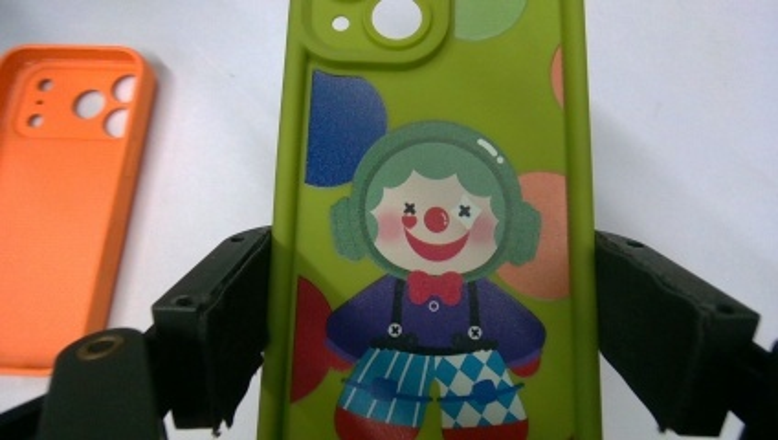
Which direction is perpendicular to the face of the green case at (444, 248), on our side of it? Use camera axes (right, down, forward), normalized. [-0.01, -0.15, -0.99]
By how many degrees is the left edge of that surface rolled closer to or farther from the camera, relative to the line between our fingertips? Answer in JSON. {"direction": "farther", "degrees": 1}
